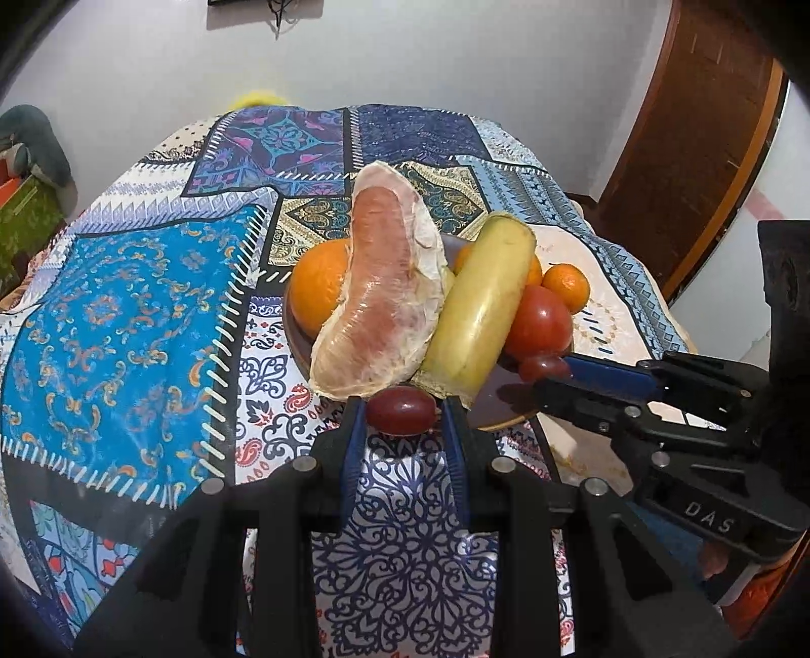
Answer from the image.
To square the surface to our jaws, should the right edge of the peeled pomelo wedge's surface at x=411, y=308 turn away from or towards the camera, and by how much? Turn it 13° towards the camera
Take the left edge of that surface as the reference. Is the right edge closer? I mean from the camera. No
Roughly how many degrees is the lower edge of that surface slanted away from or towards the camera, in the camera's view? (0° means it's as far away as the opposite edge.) 4° away
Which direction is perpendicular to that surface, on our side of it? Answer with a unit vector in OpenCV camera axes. x=0.23, y=0.12, z=-0.96
